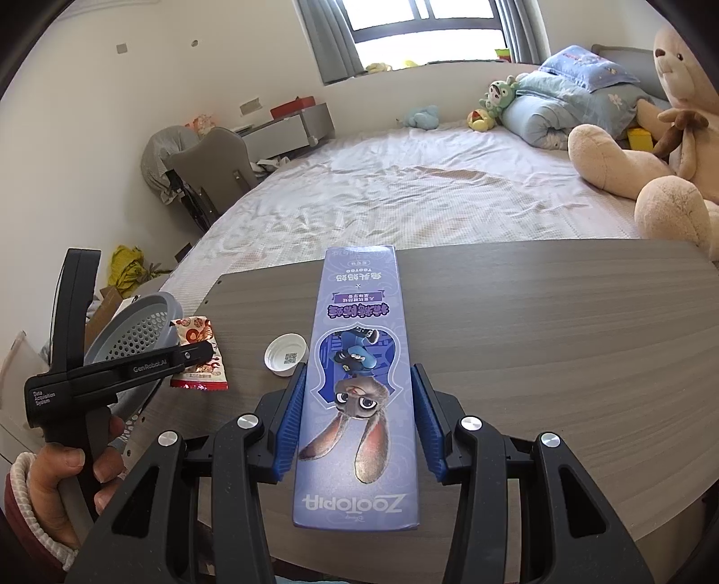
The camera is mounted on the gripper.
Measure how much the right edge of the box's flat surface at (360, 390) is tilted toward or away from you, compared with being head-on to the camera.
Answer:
toward me by 6°
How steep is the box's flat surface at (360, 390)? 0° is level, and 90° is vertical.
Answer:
10°
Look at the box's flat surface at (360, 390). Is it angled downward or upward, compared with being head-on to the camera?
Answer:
upward
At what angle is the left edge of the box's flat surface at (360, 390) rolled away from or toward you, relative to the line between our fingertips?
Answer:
away from me by 6°
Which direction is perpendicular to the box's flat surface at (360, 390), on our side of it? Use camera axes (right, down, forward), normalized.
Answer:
x=-0.09, y=-0.70, z=-0.71
